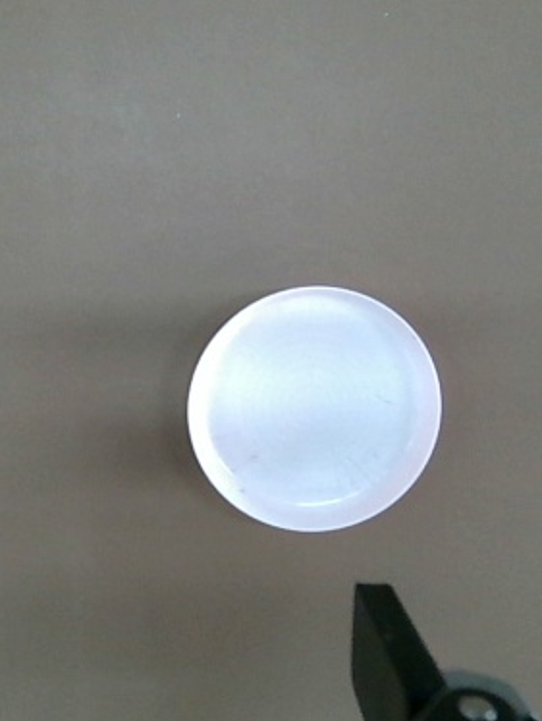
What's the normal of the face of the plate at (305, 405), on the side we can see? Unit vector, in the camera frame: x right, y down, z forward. (0.10, 0.18, -0.98)
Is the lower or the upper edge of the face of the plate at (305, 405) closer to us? Upper
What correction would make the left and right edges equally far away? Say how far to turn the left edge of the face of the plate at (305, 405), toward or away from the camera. Turn it 8 degrees away from the camera
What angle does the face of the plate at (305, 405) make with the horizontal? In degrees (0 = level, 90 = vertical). 0 degrees
